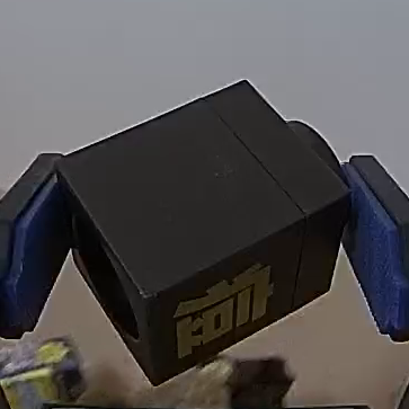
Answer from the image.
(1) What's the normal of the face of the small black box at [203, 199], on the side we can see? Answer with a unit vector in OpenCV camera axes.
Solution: x=-0.03, y=-0.56, z=-0.83
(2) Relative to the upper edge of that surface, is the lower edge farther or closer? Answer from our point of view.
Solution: closer
